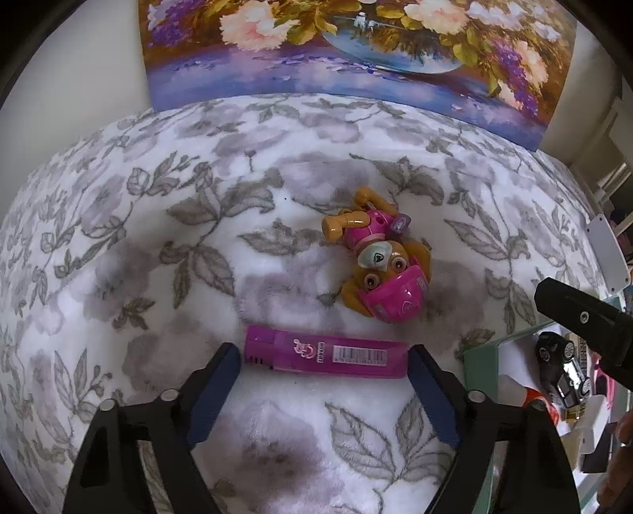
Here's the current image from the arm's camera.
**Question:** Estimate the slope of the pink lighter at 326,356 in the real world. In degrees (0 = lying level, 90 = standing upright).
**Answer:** 0 deg

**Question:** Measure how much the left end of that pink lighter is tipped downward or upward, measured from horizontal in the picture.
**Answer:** Up by 7 deg

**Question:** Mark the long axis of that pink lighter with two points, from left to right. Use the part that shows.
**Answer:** 244,343 and 408,362

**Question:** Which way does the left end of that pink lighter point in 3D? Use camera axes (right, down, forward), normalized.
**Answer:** (-0.99, -0.14, 0.01)

